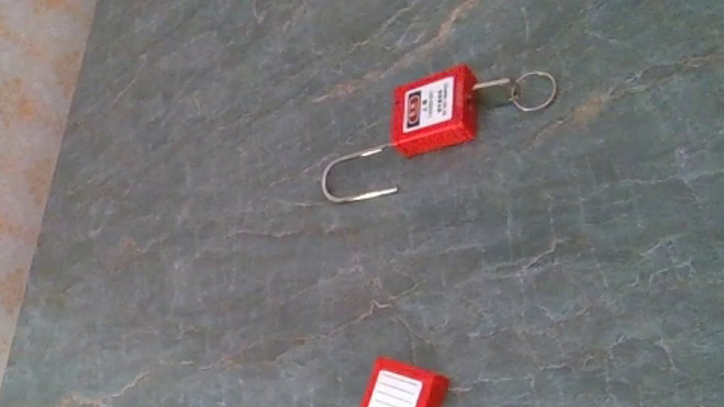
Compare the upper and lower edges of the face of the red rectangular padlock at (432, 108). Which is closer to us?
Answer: lower
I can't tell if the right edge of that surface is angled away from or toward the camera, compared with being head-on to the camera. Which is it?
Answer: toward
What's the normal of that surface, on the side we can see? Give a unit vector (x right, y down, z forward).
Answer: x=-0.52, y=-0.34, z=-0.78
